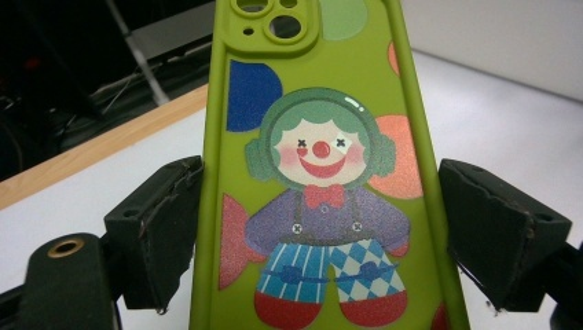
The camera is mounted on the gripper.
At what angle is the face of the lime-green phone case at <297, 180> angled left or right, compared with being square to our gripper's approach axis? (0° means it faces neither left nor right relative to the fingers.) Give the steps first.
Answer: Normal (right, down, forward): [0.01, -0.34, -0.94]
Fingers: [0.00, -0.30, 0.95]
Result: 1 degree right
